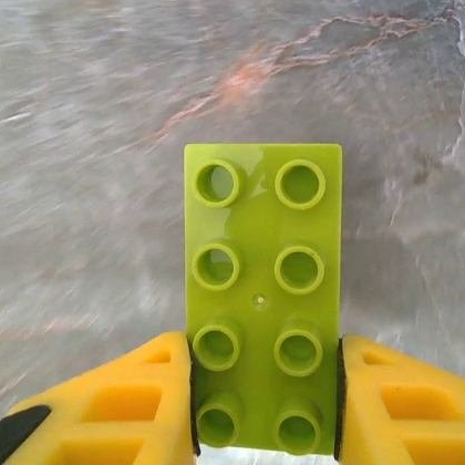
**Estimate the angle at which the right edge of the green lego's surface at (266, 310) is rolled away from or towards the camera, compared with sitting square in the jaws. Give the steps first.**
Normal (right, down, forward): (-0.23, 0.12, -0.97)
Line between the fingertips: (1.00, 0.00, -0.09)
Result: 8 degrees towards

